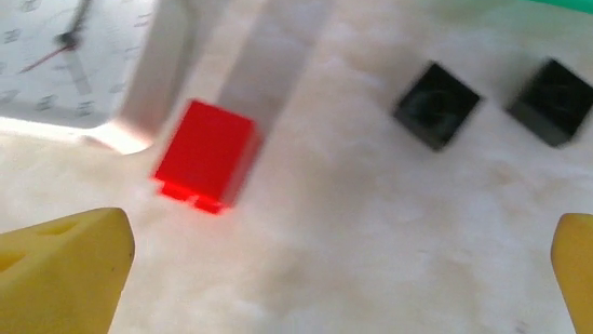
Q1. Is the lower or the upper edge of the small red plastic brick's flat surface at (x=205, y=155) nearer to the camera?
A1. the lower edge

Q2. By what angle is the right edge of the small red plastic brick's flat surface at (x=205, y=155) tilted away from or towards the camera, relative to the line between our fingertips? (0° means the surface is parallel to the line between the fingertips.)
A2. away from the camera by 4 deg

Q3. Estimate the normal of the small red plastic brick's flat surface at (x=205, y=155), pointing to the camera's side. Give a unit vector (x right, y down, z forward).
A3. [-0.02, -0.15, -0.99]

